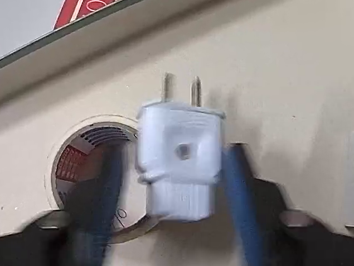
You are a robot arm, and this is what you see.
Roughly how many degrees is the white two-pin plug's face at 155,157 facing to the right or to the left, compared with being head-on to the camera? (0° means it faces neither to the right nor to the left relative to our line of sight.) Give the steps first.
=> Normal (right, down, forward): (0.10, 0.00, -0.99)
Result: 2 degrees right
